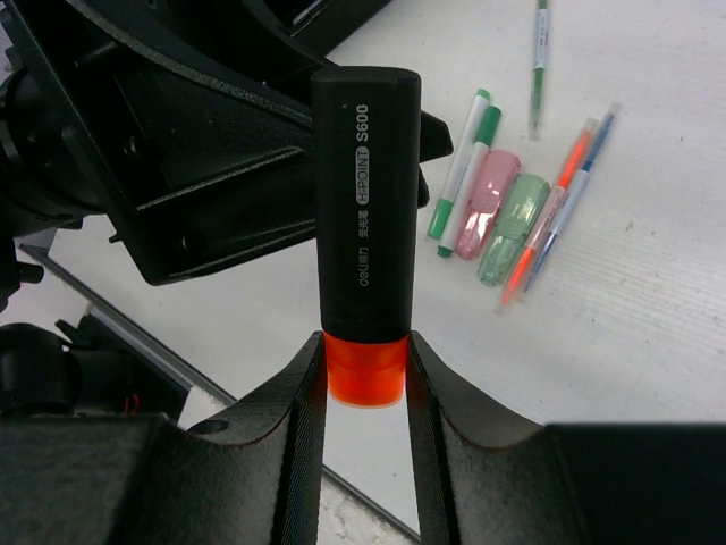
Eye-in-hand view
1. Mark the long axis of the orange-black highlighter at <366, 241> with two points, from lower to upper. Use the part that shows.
<366, 407> and <366, 67>
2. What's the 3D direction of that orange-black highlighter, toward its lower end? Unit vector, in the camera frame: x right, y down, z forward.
x=0.00, y=0.91, z=0.42
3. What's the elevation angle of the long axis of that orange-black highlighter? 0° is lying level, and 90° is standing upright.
30 degrees
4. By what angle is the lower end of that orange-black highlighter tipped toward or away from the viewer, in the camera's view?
24 degrees away
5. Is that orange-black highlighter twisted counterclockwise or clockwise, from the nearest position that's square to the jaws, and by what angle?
0 degrees
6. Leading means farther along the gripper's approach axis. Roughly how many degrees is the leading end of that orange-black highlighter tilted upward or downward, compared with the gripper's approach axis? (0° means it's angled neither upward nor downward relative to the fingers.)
66 degrees up
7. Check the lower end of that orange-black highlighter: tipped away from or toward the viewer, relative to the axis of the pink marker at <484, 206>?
away
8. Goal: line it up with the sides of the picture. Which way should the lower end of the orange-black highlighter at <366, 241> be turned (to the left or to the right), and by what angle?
0 degrees
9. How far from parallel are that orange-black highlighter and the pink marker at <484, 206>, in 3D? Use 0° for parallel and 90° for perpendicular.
29 degrees
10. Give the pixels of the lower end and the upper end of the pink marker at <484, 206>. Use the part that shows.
<463, 258> and <505, 151>
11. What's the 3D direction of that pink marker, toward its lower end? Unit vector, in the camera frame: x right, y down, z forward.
x=-0.35, y=0.93, z=0.08
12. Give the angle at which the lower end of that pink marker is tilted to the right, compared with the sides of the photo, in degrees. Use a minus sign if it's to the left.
-21
